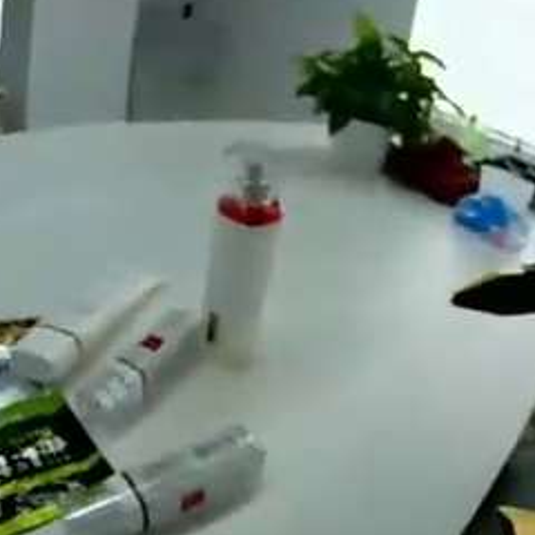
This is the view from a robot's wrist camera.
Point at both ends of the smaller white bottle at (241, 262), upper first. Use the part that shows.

(258, 160) and (224, 365)

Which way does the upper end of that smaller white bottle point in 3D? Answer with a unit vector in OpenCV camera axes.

x=0.18, y=-0.92, z=-0.35

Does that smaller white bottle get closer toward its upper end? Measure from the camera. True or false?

true

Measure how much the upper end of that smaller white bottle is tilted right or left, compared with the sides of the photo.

9° right

